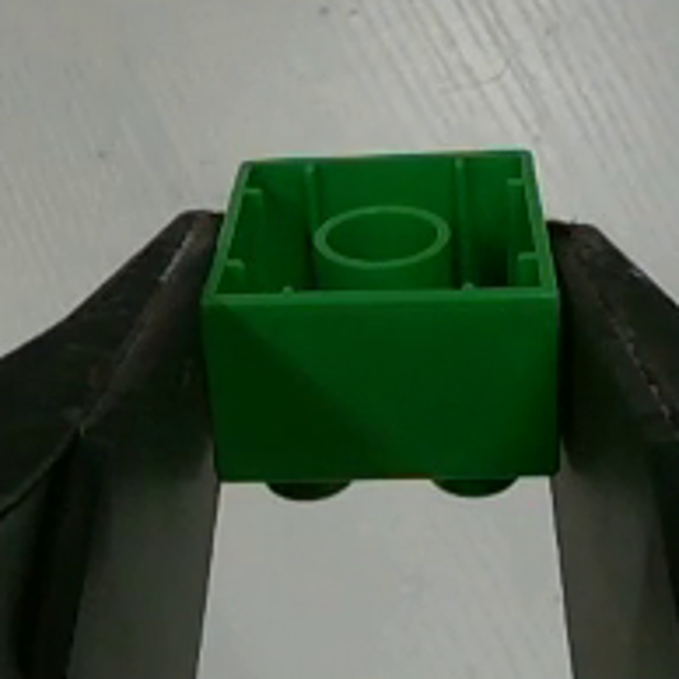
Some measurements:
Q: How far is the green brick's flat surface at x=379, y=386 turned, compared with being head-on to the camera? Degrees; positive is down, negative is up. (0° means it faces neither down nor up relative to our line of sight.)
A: 31
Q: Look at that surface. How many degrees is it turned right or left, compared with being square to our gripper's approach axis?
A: 1 deg left
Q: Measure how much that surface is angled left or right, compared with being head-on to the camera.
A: 2 deg left
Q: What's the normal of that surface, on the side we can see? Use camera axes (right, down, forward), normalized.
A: [-0.06, 0.49, -0.87]
